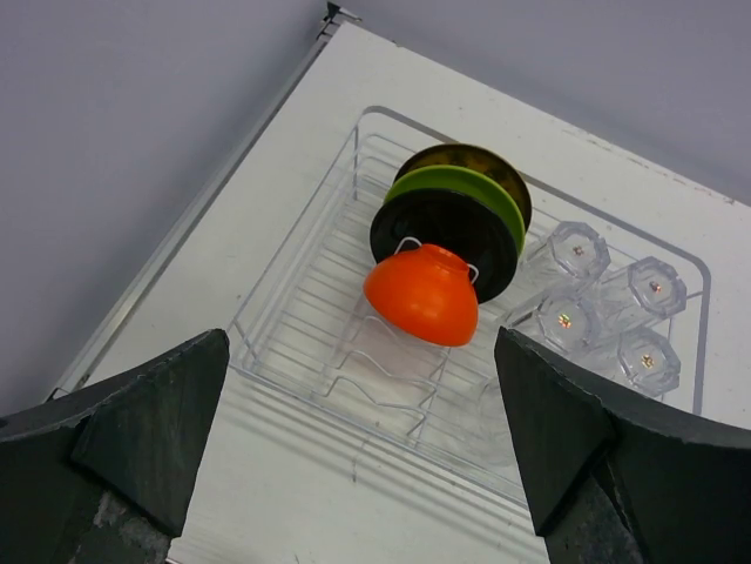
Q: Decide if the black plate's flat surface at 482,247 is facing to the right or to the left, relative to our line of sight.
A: left
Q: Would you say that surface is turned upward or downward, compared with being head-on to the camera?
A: down
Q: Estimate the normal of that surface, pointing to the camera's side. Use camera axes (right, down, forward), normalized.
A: (-0.34, 0.63, -0.69)
